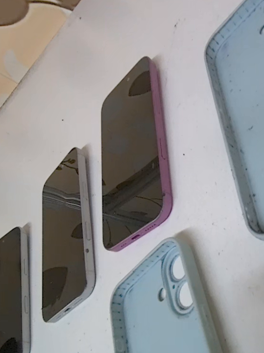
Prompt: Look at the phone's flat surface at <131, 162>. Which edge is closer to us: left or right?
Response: the right edge

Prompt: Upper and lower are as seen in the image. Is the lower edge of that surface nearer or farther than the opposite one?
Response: nearer

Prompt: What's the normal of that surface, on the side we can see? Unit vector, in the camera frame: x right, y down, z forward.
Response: [-0.79, -0.34, -0.51]

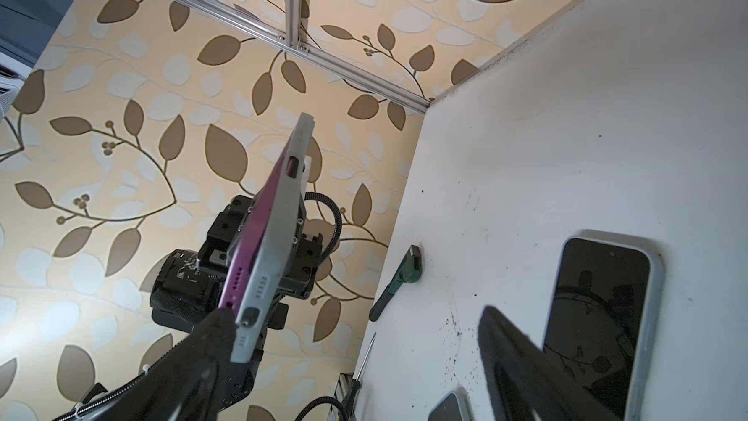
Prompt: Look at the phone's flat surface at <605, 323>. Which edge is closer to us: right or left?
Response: the right edge

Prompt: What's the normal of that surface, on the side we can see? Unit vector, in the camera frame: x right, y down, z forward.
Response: [-0.92, -0.30, -0.26]

